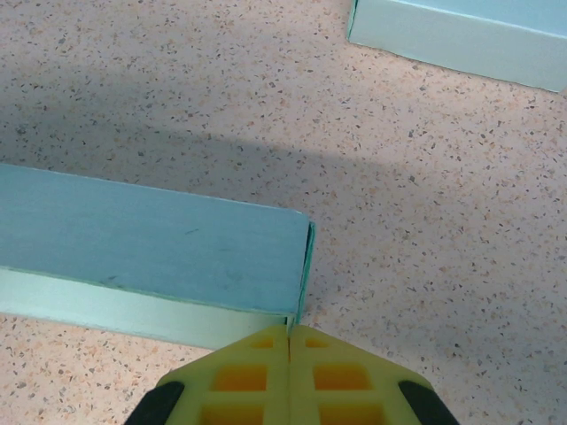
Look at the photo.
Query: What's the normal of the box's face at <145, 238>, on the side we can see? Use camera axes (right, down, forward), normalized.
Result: [0.09, -0.72, -0.68]
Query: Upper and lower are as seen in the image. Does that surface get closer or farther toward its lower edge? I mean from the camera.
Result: Closer
